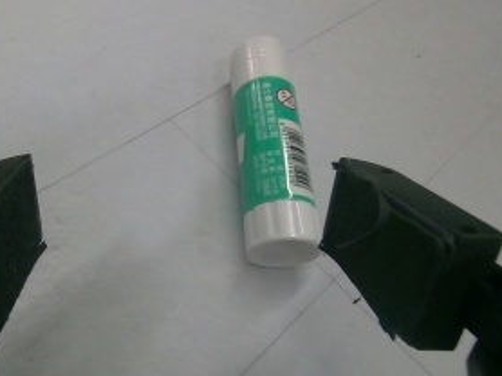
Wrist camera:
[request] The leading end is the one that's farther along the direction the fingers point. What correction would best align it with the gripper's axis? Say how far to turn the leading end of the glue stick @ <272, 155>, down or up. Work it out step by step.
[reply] Ends: upper <257, 36>; lower <286, 266>
Axis, lower to upper (right, down, forward): x=-0.08, y=-0.84, z=0.53
Fingers: x=-0.22, y=-0.23, z=0.95
Result: turn it 44 deg down
